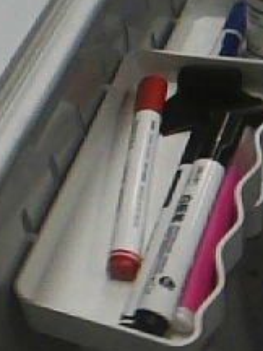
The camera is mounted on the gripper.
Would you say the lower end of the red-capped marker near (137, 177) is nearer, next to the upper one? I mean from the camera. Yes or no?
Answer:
yes
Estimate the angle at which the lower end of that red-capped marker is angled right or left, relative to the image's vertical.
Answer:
left by 9°
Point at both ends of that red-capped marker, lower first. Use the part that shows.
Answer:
(121, 280) and (153, 75)
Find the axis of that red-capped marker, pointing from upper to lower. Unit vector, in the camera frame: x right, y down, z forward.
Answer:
[-0.12, 0.73, -0.67]
